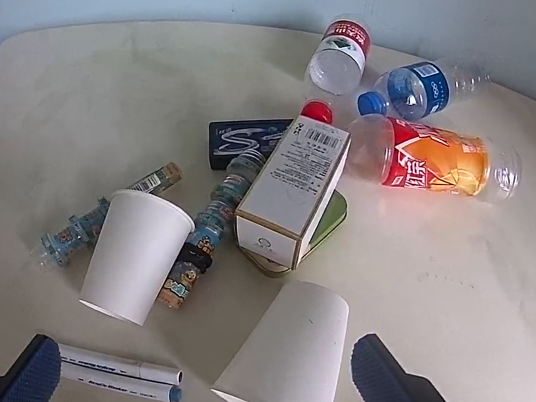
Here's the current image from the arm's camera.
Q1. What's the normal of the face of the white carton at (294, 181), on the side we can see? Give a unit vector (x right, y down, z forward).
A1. [0.03, -0.58, -0.81]

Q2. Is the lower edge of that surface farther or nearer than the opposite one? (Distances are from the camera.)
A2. Nearer

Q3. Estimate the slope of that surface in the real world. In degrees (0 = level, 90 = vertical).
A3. 1 deg

